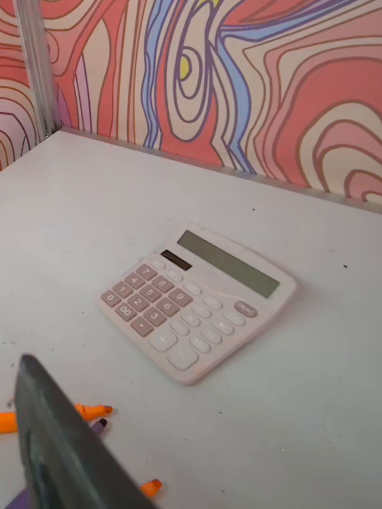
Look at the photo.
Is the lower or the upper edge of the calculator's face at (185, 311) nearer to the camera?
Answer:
The lower edge.
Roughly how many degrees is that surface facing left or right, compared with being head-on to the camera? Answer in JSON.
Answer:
{"direction": "left", "degrees": 4}
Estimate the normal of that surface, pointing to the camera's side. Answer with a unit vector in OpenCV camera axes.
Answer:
[-0.07, -0.66, -0.75]
